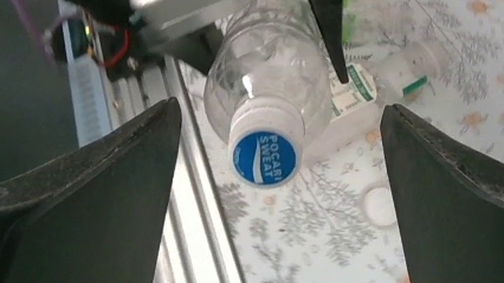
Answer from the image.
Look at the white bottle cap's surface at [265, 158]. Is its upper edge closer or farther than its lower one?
closer

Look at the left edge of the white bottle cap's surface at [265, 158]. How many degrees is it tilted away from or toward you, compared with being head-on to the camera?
3° away

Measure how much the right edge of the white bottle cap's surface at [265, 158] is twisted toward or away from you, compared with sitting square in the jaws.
0°

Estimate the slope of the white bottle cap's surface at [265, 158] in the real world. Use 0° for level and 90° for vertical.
48°

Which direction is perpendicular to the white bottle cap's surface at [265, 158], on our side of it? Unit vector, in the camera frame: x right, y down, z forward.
(-0.07, 0.46, -0.89)

